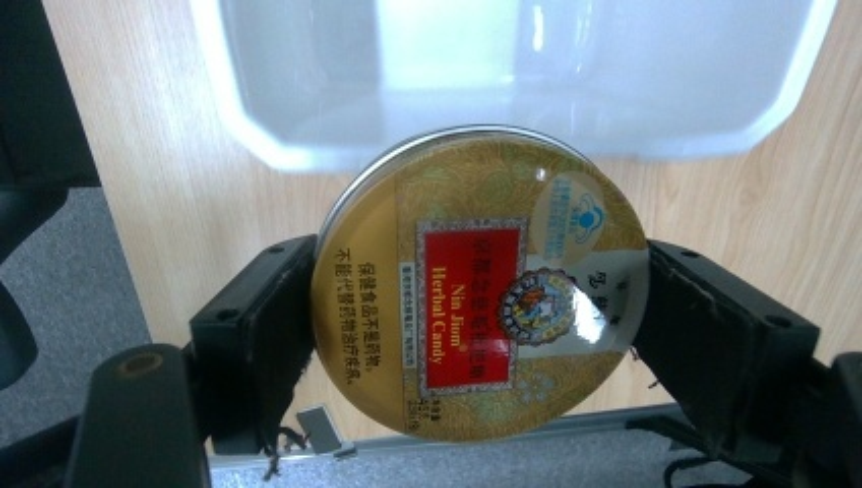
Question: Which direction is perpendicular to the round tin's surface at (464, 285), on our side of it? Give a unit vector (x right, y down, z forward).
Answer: [0.09, 0.33, -0.94]

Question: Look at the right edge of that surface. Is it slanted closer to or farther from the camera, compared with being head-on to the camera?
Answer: farther

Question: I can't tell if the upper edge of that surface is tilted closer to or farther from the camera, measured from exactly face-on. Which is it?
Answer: closer

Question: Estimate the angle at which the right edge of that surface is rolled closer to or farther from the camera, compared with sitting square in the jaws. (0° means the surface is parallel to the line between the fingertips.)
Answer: 5 degrees farther

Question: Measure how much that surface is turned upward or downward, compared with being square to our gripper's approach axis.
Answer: 1 degree down

